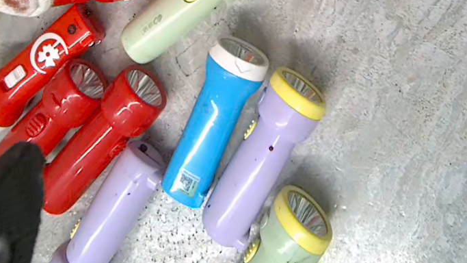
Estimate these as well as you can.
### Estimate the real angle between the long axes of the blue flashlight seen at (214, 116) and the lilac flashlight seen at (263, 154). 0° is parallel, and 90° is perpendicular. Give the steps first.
Ends: upper (243, 40); lower (180, 202)
Axis, lower to upper (right, down, forward): (0.37, -0.81, -0.46)
Other ends: upper (306, 78); lower (215, 241)
Other axis, lower to upper: (0.48, -0.75, -0.45)
Result: 7°

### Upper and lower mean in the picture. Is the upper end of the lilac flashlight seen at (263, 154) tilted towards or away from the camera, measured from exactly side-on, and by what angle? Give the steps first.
Ends: upper (306, 78); lower (215, 241)
Axis, lower to upper (right, down, forward): (0.48, -0.75, -0.45)
Result: towards the camera by 27°

